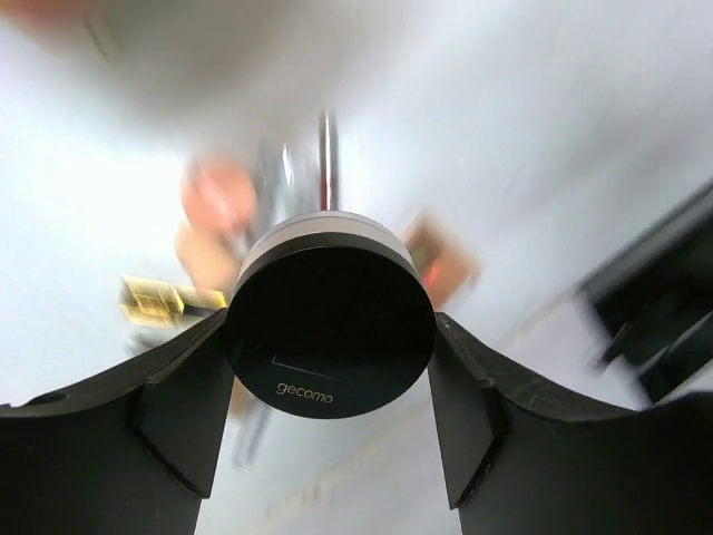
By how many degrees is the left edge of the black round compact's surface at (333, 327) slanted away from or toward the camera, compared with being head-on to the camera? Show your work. Normal (right, down, forward): [0.10, 0.33, -0.94]
Result: 3° toward
